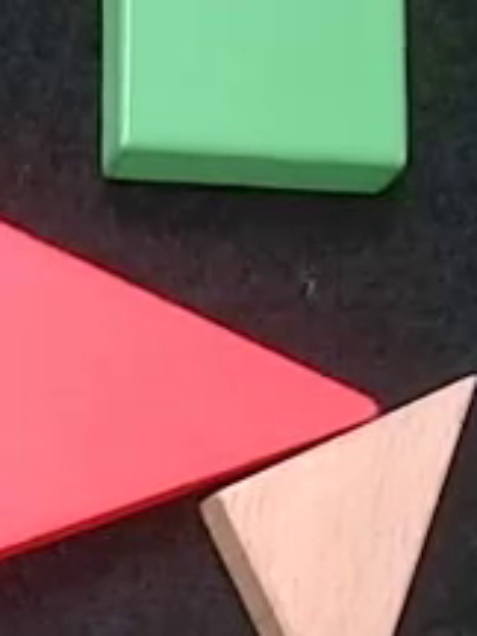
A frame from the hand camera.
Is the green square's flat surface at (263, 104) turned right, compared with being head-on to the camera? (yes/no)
yes

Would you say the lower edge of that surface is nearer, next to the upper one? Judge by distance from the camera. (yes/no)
yes

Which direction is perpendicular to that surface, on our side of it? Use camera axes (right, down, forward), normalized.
(0.33, -0.32, -0.89)

